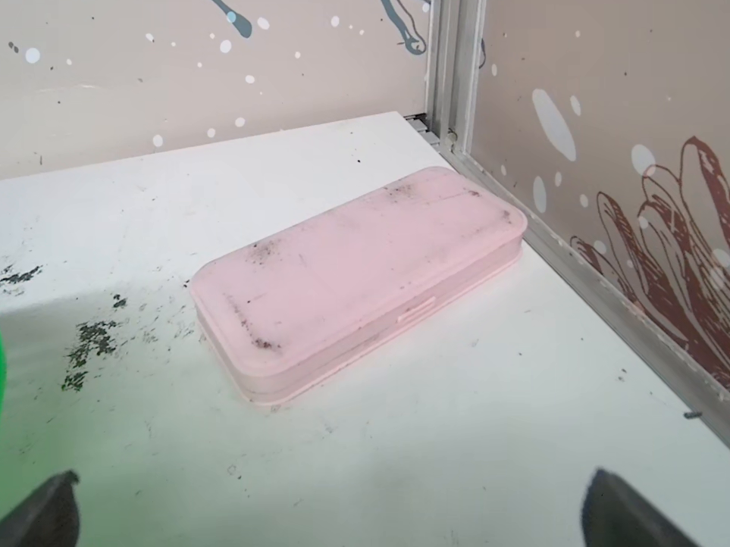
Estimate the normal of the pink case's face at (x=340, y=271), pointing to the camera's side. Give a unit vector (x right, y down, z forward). x=0.01, y=-0.75, z=-0.66
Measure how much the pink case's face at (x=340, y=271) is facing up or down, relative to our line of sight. 49° up
